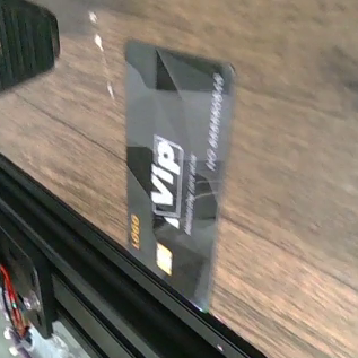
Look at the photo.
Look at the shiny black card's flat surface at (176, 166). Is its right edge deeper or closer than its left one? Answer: closer
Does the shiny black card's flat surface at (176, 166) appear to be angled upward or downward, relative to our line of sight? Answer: down
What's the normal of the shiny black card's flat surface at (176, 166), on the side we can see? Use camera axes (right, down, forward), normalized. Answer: x=-0.78, y=0.21, z=-0.59
